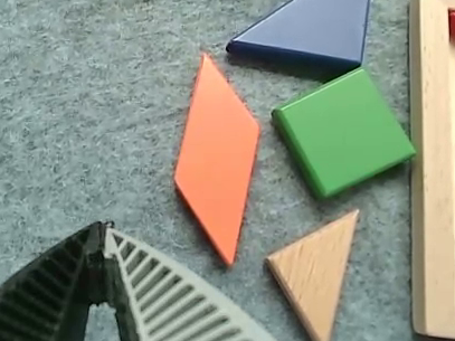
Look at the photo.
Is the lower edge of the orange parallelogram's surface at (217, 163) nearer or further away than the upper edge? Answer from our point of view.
Nearer
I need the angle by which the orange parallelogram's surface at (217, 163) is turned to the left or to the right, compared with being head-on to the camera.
Right by 4 degrees
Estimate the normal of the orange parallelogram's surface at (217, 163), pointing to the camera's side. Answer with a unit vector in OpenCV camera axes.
x=0.10, y=-0.17, z=-0.98
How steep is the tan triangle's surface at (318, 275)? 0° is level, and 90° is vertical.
1 degree
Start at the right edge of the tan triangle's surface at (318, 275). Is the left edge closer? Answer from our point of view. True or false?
True
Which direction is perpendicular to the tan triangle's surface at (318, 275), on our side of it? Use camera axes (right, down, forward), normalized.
x=0.12, y=-0.18, z=-0.98
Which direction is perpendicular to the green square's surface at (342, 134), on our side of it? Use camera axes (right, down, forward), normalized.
x=0.11, y=-0.17, z=-0.98
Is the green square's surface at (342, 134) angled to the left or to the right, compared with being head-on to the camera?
Right
